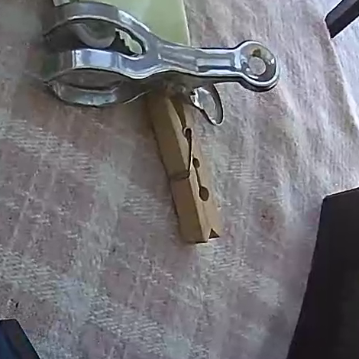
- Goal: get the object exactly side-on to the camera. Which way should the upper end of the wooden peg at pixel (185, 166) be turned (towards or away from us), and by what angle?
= turn it 2 degrees towards us
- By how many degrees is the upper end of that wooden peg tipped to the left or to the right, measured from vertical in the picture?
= 14 degrees to the left
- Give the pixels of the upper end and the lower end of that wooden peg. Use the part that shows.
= (163, 91) and (202, 243)
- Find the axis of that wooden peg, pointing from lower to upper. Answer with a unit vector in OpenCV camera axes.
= x=-0.25, y=-0.97, z=0.01
